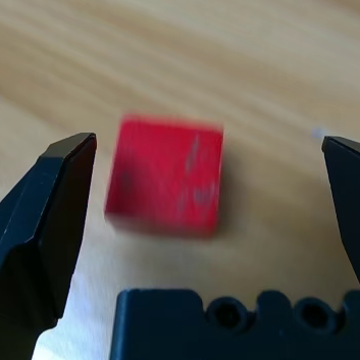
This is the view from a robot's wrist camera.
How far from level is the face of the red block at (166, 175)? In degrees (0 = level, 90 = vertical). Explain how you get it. Normal (right, down, forward): (0.03, -0.28, -0.96)
Up: (0.01, -0.30, -0.95)
Result: 2°
